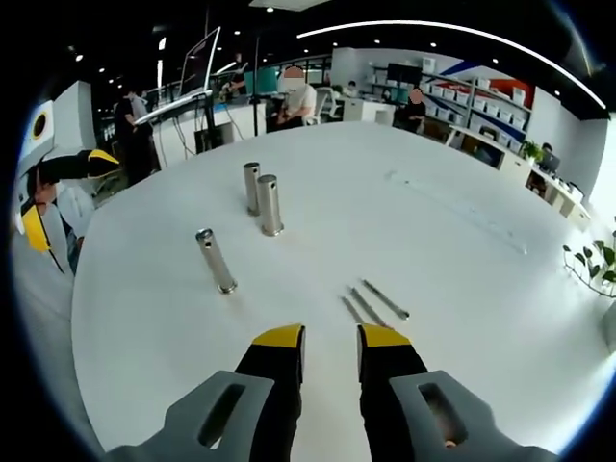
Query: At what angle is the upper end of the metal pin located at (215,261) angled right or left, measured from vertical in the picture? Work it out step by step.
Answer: Ends: upper (201,229); lower (230,293)
Result: Left by 24 deg
